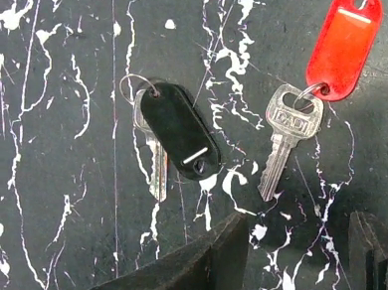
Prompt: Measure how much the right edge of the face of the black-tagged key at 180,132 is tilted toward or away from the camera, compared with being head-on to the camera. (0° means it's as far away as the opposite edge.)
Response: 23 deg toward

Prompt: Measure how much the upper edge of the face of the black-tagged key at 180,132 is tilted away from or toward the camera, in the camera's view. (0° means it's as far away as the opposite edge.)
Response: 6 deg toward

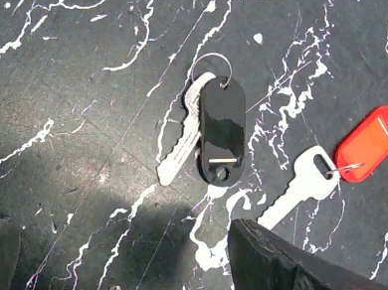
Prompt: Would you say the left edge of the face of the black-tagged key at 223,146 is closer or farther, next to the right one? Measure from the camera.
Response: Closer

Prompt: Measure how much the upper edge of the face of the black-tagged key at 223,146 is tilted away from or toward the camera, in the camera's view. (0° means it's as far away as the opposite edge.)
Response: 5 deg toward

